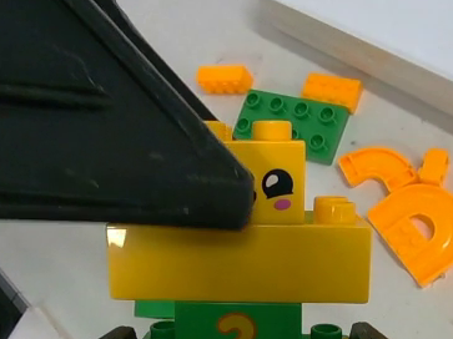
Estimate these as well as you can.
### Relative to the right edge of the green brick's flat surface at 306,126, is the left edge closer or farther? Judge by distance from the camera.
Farther

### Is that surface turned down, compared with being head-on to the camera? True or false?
False

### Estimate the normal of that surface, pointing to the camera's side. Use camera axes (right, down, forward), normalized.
(-0.43, -0.33, -0.84)

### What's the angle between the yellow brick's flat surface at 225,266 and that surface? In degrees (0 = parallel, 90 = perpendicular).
26 degrees

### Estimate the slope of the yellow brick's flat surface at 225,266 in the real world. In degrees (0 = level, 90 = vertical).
26 degrees

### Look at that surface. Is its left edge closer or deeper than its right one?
Deeper

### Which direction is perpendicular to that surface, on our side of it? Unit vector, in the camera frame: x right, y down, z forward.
(-0.14, -0.02, -0.99)

